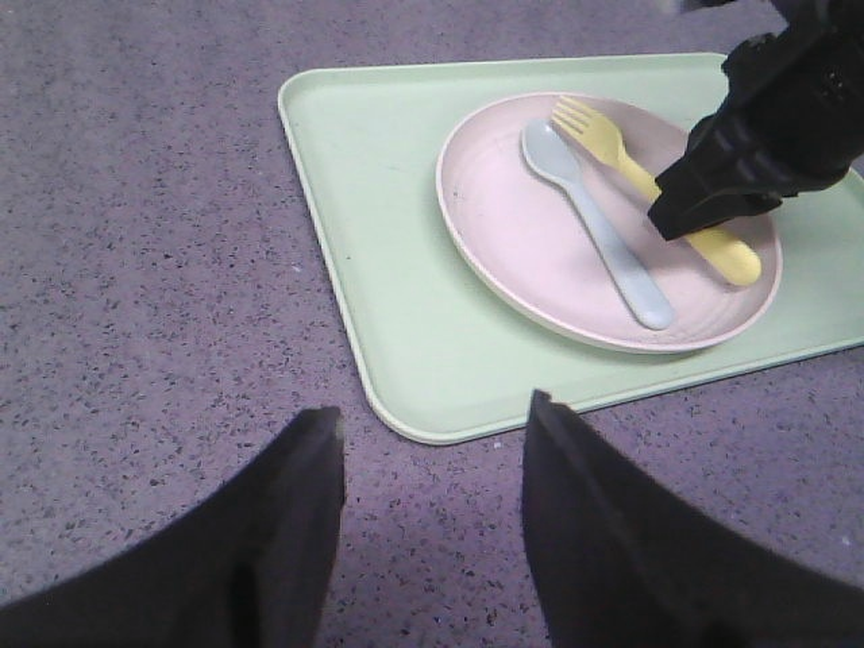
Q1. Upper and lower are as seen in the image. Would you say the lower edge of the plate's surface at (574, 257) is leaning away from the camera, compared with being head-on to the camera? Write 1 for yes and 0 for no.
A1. 0

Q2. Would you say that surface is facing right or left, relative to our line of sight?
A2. Right

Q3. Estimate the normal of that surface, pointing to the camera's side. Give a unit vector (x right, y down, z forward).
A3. (0.15, -0.58, -0.80)

